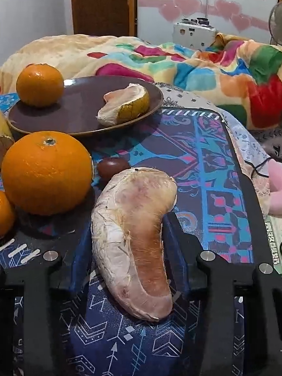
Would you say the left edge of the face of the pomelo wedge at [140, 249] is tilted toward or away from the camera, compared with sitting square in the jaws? Toward the camera.
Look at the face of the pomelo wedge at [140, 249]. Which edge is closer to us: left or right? The left edge.
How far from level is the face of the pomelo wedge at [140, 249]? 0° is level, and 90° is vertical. 18°.
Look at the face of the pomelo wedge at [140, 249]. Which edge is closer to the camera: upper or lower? The lower edge.
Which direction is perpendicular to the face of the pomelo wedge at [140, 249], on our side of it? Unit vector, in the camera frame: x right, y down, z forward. [0.32, -0.50, -0.80]
